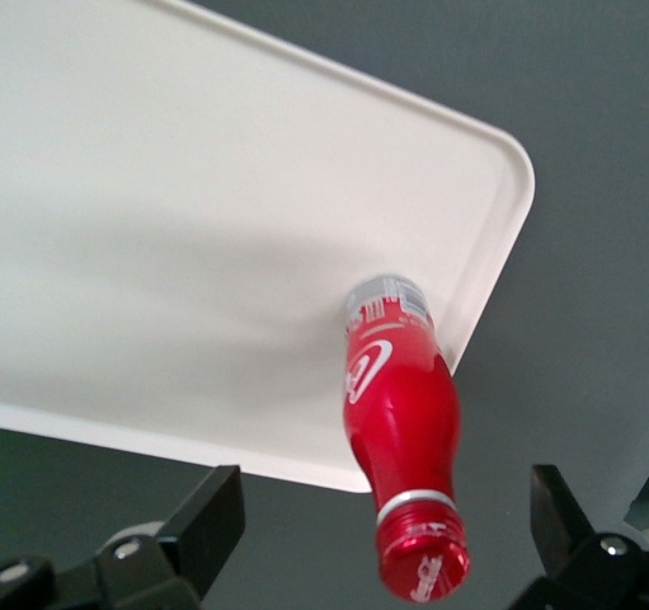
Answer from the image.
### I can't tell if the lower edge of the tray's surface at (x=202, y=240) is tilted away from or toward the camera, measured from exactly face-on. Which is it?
Away from the camera

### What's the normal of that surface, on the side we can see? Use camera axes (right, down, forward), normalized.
[-0.02, 0.41, -0.91]

